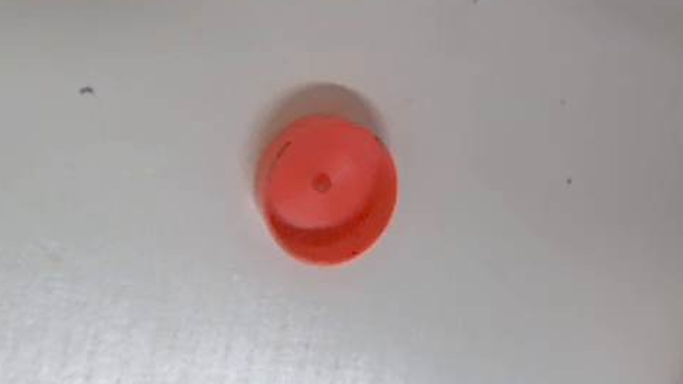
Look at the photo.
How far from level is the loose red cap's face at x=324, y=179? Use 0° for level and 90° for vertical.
2°
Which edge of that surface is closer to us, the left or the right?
left
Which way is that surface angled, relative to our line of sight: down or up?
down
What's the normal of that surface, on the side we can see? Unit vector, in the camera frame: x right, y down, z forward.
x=0.32, y=0.30, z=-0.90
